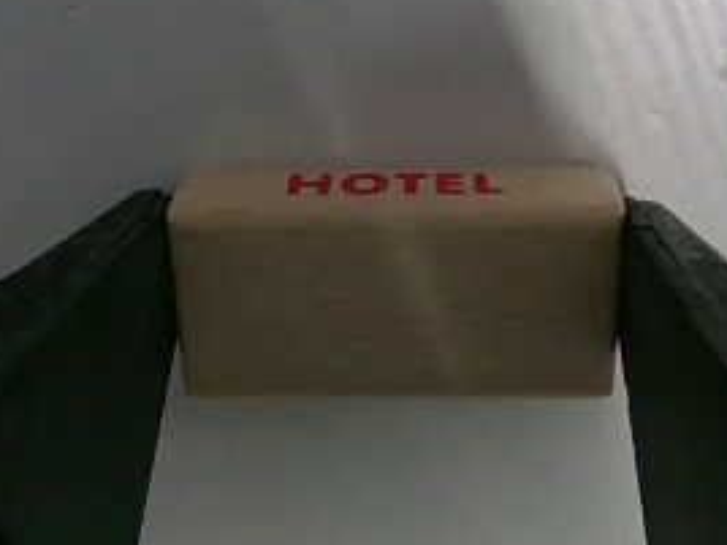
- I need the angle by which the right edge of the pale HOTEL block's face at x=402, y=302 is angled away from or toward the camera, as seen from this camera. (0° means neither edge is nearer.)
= 2° toward the camera
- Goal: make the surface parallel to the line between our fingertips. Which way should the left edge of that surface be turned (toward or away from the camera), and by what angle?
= 0°
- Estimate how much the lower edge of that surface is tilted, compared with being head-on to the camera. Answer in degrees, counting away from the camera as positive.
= 30
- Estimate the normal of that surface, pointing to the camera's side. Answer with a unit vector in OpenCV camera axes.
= [-0.07, 0.47, -0.88]
